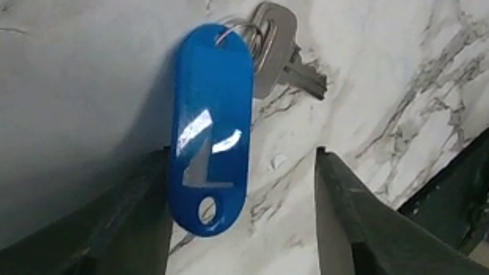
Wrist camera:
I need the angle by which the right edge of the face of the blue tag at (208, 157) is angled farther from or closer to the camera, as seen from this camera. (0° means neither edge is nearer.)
Farther from the camera by 33 degrees.
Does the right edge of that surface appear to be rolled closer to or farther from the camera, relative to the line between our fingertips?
Farther from the camera.
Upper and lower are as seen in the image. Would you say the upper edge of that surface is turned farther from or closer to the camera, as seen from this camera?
Closer to the camera.
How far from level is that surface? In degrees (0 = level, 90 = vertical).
24 degrees.
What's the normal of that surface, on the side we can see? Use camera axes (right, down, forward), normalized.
(0.58, 0.16, -0.80)
